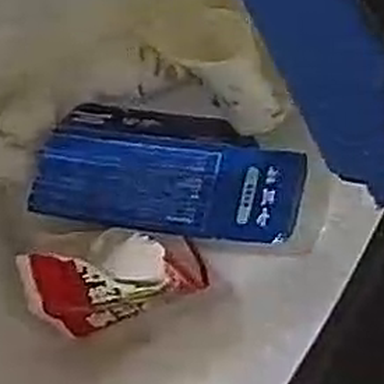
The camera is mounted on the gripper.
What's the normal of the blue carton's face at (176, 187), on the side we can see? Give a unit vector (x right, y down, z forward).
x=-0.09, y=0.17, z=-0.98
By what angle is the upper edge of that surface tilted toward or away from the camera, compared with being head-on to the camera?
9° toward the camera
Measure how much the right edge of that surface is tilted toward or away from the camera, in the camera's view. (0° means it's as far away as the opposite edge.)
6° toward the camera
